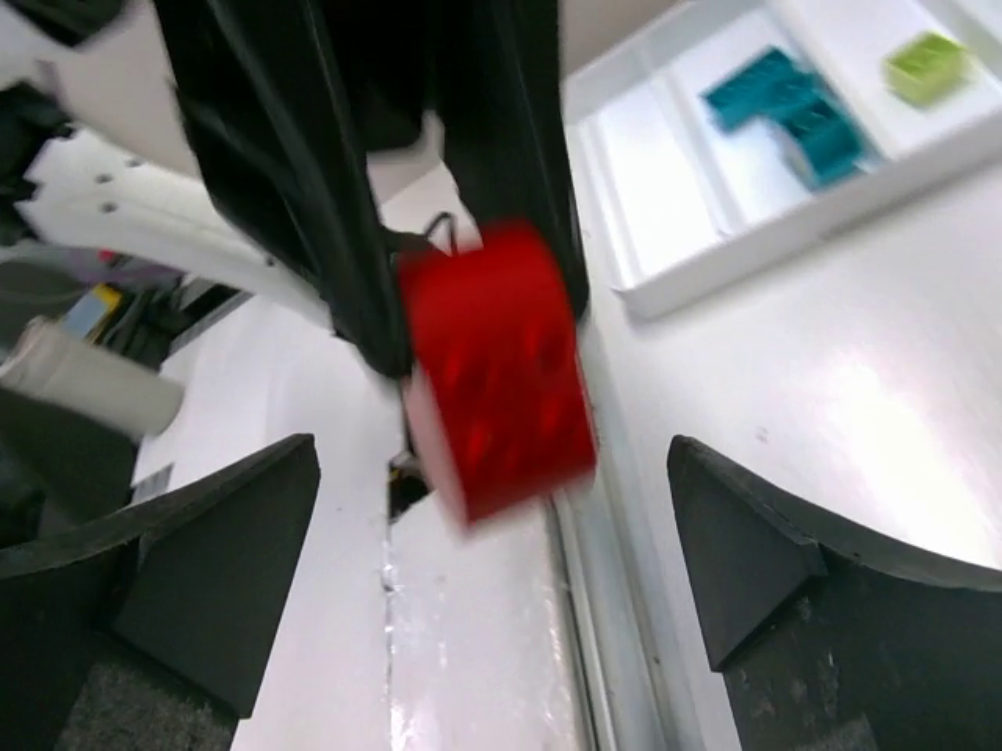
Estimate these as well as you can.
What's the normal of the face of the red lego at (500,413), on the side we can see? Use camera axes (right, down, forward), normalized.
[0.25, 0.17, -0.95]

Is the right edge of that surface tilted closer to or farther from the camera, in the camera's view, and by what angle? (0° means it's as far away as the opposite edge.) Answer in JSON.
{"direction": "farther", "degrees": 15}

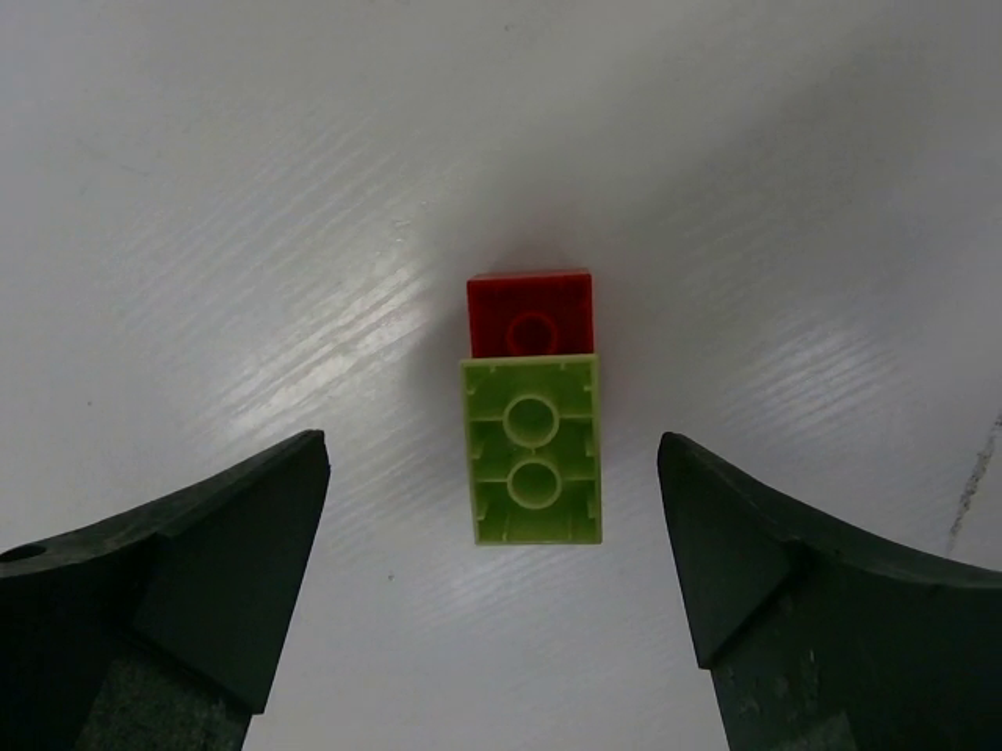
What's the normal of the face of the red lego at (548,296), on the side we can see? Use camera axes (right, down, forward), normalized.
[-0.12, 0.20, -0.97]

